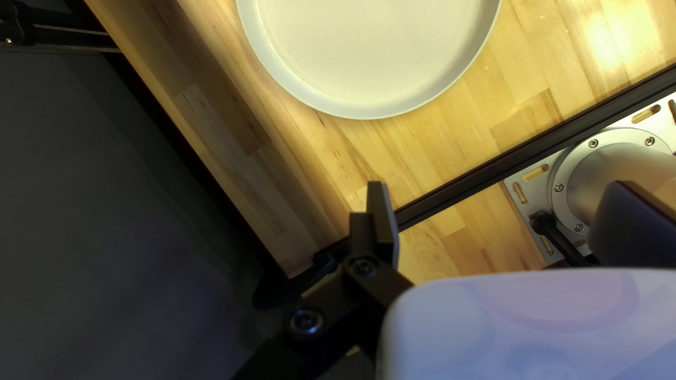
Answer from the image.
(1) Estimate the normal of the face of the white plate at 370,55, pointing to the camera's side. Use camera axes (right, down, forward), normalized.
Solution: [-0.07, 0.30, -0.95]
